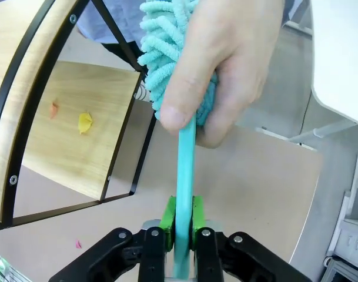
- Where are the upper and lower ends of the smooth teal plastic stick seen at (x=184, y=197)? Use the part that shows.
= (x=188, y=115) and (x=179, y=279)
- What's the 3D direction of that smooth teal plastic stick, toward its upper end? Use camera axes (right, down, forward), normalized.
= x=0.04, y=-0.99, z=0.10
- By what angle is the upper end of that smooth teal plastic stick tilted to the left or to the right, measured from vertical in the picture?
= 3 deg right.
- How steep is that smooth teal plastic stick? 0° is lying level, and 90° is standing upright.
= 3 deg.
